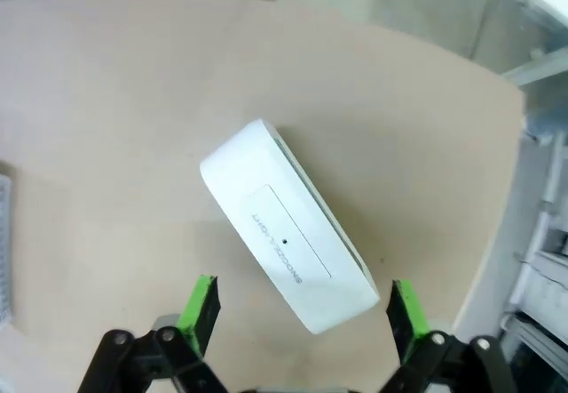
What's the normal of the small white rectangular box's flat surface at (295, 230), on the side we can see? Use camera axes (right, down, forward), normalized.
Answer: (-0.10, 0.10, -0.99)
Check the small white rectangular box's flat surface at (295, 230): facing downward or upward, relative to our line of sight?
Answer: Downward
